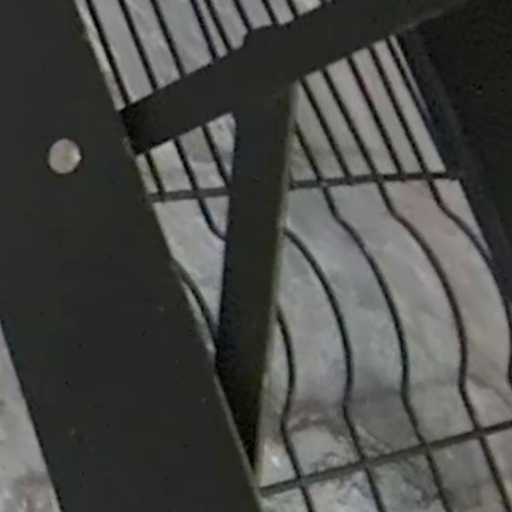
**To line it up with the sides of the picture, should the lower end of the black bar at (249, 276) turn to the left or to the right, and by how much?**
Turn it 4° right.

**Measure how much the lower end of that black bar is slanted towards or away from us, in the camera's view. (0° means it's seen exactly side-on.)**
3° away.

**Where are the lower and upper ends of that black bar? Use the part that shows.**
(235, 458) and (264, 90)

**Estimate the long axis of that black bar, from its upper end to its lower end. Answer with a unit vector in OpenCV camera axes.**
[-0.05, 1.00, 0.03]

